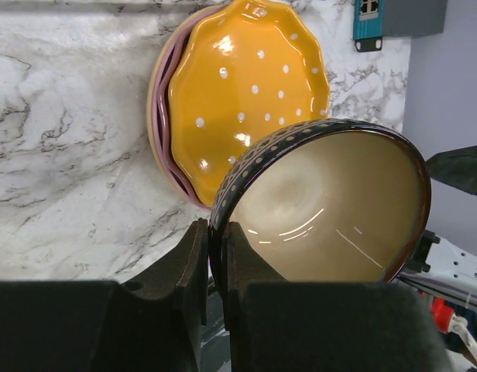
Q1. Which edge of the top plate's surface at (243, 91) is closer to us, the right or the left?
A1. The left edge

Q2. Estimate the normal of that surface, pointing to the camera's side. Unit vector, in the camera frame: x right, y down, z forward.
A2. (0.63, 0.24, -0.74)

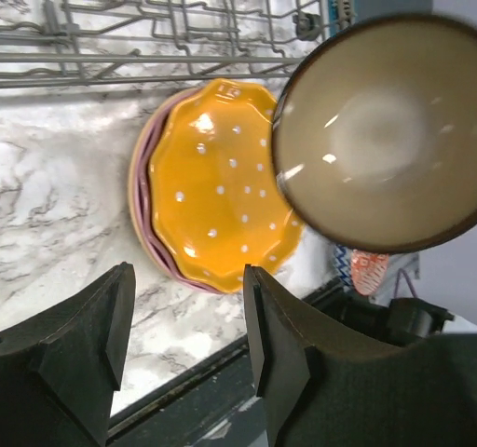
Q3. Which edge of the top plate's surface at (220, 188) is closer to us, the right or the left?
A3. The left edge

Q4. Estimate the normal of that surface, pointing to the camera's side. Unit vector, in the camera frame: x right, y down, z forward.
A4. (0.66, 0.09, -0.74)

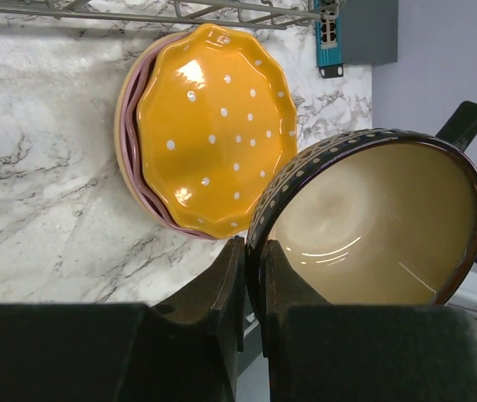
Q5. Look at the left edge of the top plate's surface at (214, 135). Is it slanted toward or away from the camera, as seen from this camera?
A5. Toward the camera

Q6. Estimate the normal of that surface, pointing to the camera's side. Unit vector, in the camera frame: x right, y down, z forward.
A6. (0.68, 0.14, -0.72)

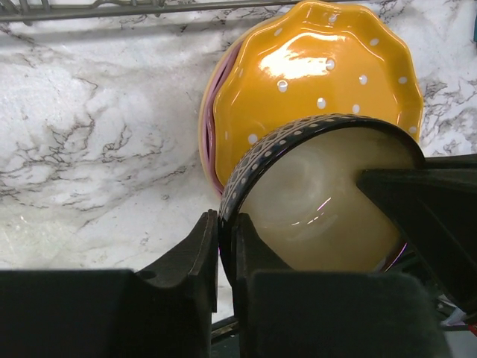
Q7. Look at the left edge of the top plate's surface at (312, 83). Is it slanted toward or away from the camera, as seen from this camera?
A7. Toward the camera

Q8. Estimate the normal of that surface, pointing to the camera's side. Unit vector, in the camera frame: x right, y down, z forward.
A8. (0.30, 0.24, -0.92)

